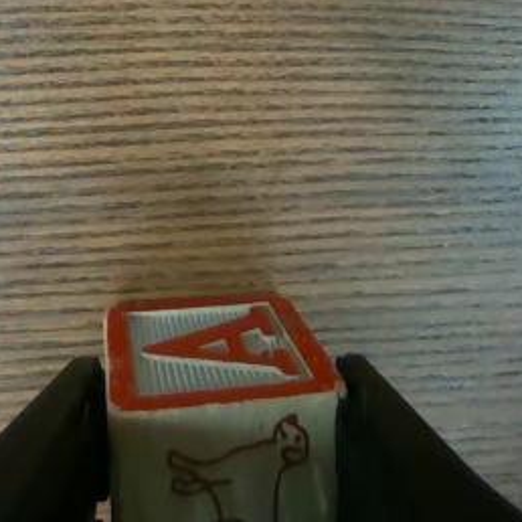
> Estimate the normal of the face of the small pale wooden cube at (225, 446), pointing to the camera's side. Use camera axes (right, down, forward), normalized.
[0.17, 0.23, -0.96]
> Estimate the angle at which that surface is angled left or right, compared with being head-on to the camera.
8 deg right
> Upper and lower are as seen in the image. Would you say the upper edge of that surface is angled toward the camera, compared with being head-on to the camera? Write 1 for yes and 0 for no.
1
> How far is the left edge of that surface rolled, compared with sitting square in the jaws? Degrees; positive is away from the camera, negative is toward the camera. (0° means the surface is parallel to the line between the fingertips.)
-6
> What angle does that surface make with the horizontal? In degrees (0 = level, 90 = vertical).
8 deg
